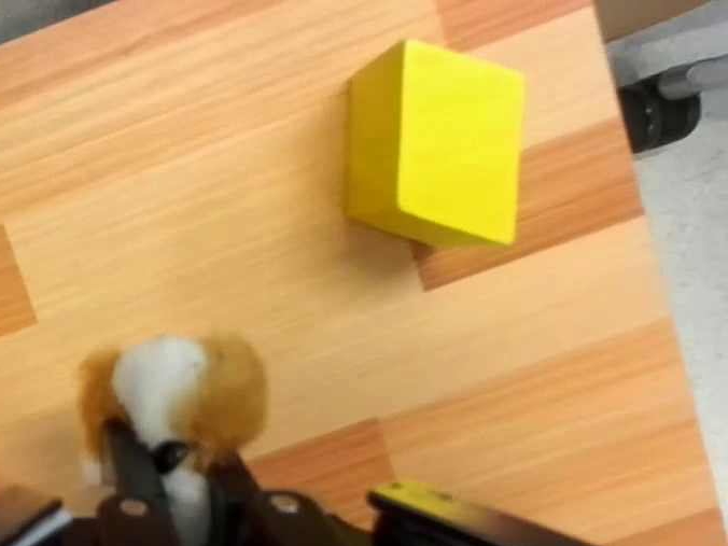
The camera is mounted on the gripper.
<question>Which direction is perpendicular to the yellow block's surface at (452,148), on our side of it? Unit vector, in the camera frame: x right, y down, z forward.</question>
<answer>(0.33, 0.01, -0.94)</answer>
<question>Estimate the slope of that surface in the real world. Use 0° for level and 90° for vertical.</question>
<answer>2 degrees</answer>
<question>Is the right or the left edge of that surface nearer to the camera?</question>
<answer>the left edge</answer>
